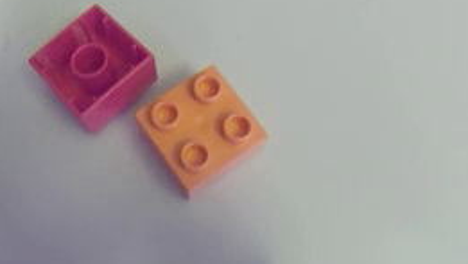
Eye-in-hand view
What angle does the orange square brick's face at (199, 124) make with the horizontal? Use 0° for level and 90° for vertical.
2 deg
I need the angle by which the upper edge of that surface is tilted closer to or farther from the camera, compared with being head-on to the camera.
farther from the camera by 19 deg
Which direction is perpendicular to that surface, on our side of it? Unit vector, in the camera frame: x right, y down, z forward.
x=0.07, y=-0.31, z=-0.95
